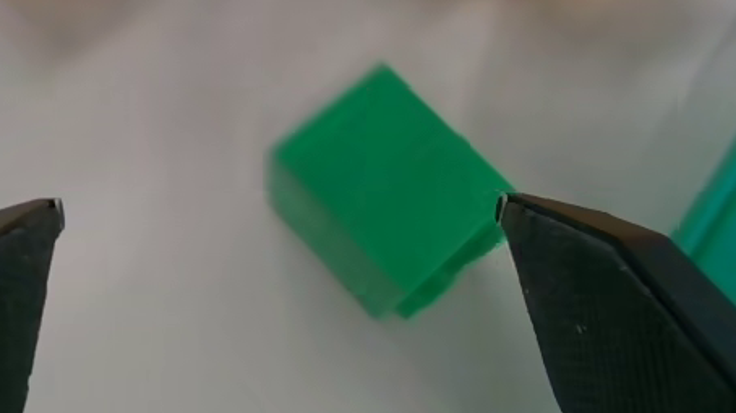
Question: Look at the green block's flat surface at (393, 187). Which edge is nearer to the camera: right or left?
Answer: the left edge

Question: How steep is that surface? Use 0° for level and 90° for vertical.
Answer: 4°

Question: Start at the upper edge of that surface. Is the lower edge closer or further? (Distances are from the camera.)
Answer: closer

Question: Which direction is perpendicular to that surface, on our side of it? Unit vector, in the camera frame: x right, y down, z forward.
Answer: x=0.12, y=-0.29, z=-0.95

